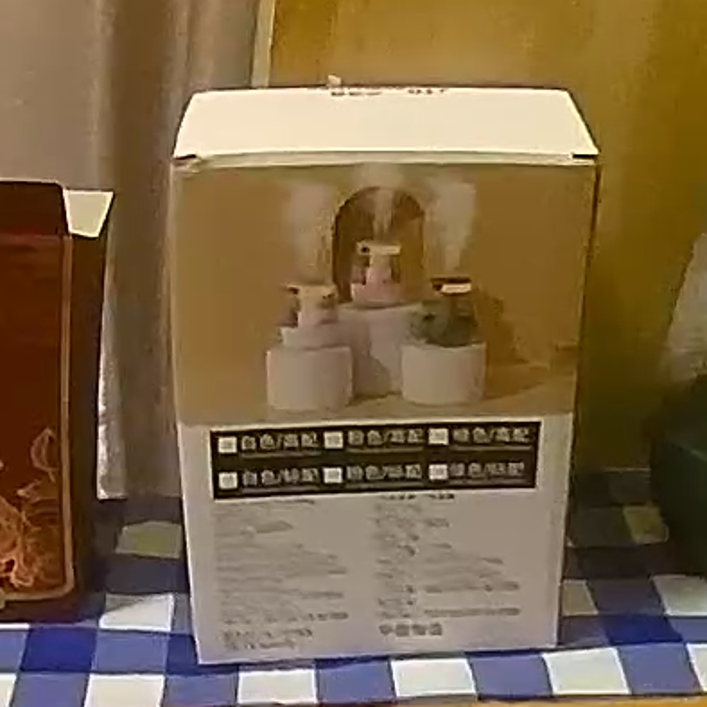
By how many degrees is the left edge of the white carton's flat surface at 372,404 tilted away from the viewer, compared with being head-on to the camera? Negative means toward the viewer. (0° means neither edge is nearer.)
-2
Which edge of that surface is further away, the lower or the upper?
Lower
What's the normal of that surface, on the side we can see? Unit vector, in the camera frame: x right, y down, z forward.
[0.02, 0.34, -0.94]
